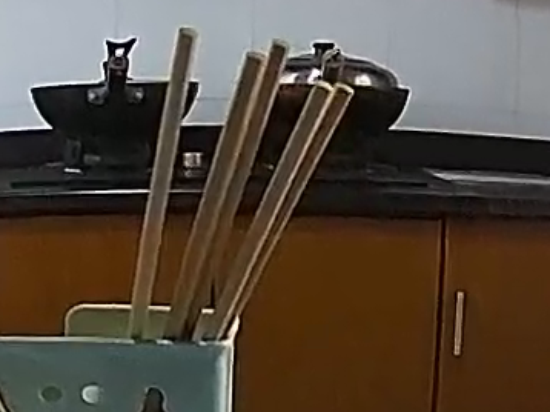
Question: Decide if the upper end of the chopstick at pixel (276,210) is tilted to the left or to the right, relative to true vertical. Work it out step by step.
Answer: Ends: upper (339,80); lower (214,341)
Axis, lower to upper (right, down, forward): x=0.39, y=-0.84, z=-0.38
Up: x=0.03, y=-1.00, z=-0.07
Result: To the right

